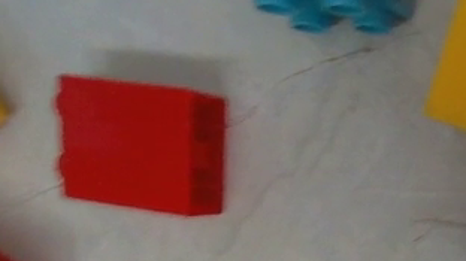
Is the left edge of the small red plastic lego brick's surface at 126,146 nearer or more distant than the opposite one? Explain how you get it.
Normal (right, down, forward): x=-0.53, y=-0.05, z=-0.84
Result: More distant
